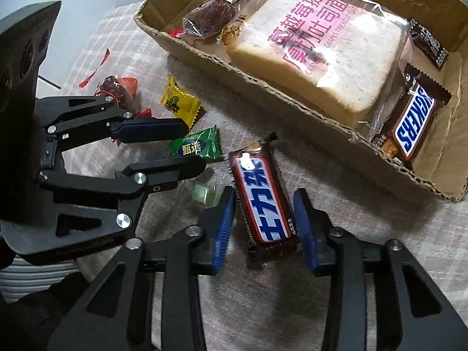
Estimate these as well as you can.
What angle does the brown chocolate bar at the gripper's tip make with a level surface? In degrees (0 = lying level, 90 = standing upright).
1 degree
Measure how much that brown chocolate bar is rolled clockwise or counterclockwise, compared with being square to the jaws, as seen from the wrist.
counterclockwise by 19 degrees
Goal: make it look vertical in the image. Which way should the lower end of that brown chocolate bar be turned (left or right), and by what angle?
turn it left by 17 degrees
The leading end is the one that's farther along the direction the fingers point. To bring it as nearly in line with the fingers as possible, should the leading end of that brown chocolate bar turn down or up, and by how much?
turn it down by 59 degrees
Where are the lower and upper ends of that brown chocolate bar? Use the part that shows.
x=280, y=257 and x=246, y=144
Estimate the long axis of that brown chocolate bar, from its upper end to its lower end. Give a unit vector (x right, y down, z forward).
(0.26, 0.95, -0.16)
